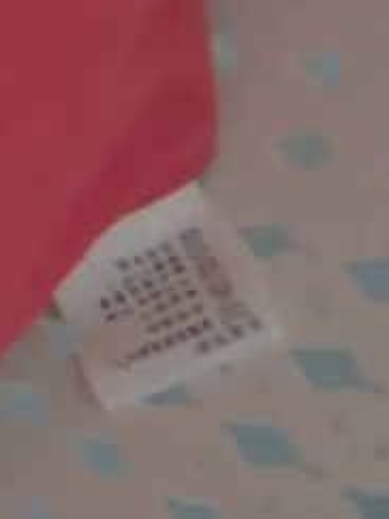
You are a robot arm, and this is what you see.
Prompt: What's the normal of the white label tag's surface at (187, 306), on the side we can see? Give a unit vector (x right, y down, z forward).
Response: (-0.37, -0.41, -0.83)

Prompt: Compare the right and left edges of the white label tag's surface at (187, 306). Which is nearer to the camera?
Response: the right edge

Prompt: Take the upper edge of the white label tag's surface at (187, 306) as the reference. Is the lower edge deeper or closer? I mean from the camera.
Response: closer

